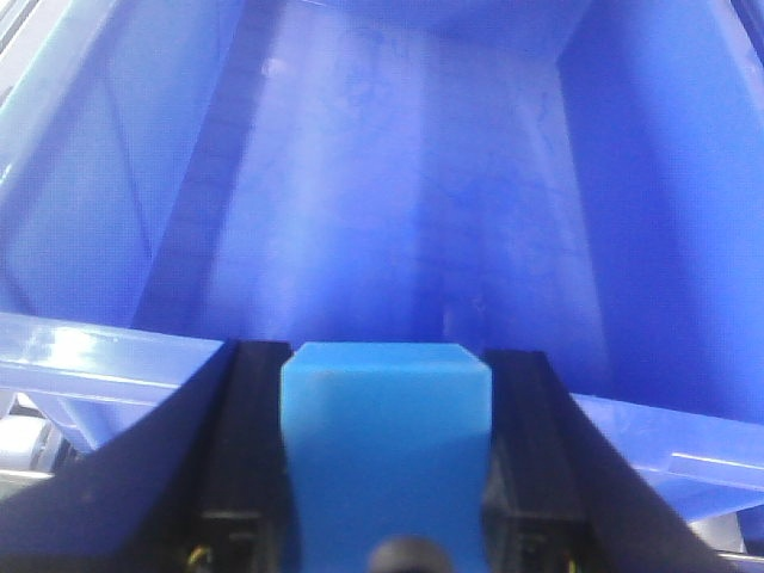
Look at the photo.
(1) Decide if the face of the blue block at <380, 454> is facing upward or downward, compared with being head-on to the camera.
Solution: downward
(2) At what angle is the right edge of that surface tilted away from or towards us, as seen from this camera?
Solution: 6 deg away from us
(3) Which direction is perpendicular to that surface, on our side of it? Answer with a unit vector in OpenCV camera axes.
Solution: (0.11, 0.13, -0.99)
